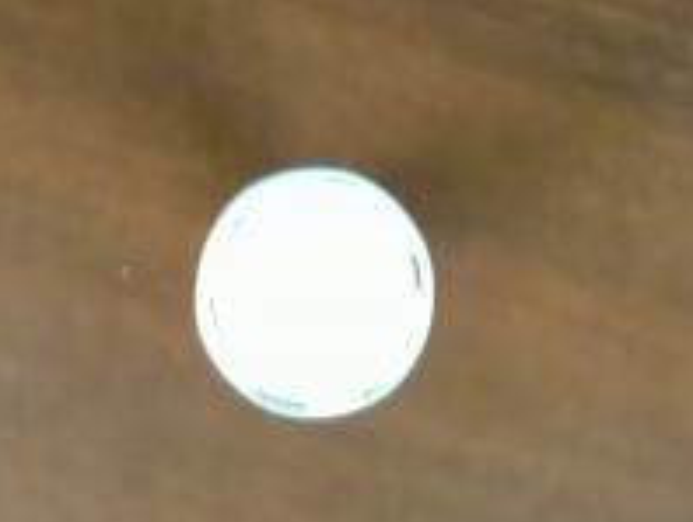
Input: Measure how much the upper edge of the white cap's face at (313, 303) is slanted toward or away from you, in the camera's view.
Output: 0°
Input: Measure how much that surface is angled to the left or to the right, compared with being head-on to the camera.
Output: right by 2°
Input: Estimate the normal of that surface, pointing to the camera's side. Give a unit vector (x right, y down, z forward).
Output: (0.07, -0.04, -1.00)
